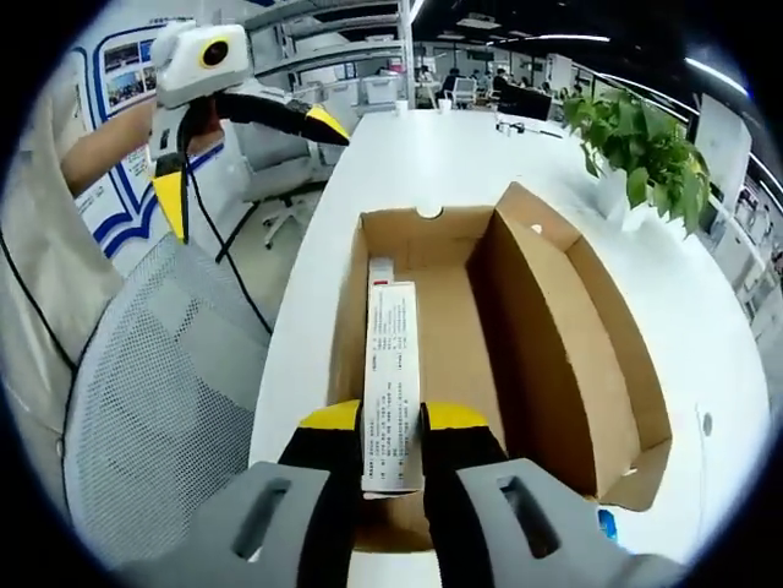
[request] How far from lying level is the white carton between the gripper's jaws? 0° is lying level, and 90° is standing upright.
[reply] 2°
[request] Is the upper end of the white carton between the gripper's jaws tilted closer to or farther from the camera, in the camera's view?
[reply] farther from the camera
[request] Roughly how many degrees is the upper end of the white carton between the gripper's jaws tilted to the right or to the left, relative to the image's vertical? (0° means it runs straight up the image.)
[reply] to the right by 1°
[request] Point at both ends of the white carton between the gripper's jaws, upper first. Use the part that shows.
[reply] column 394, row 282 and column 390, row 497
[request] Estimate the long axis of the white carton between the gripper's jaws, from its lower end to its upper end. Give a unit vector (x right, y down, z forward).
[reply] x=0.02, y=-0.79, z=0.62
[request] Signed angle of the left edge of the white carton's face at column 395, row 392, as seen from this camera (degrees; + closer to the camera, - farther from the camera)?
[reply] -2
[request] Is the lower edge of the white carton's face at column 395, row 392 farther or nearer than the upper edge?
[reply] nearer
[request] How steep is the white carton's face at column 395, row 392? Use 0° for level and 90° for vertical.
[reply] 3°
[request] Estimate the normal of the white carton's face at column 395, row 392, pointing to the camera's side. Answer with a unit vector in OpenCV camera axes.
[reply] x=-0.04, y=-0.62, z=-0.79
